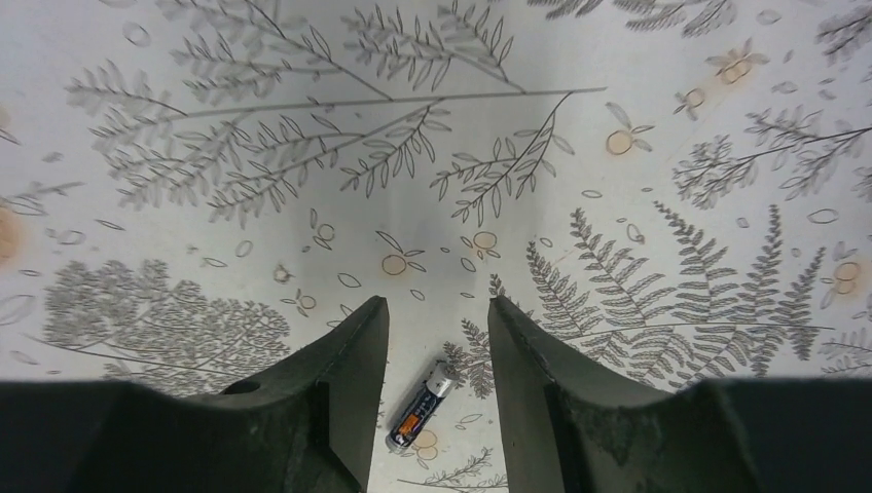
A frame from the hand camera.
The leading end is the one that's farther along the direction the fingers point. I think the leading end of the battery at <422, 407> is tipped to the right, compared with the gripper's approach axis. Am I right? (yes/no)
yes

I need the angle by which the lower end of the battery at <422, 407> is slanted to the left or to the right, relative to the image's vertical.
to the left by 35°

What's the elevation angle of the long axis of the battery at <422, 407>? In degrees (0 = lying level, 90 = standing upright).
13°

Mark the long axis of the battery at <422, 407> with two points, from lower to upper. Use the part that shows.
<391, 450> and <451, 366>

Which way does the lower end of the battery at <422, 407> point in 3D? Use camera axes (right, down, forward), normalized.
(-0.57, 0.82, 0.03)

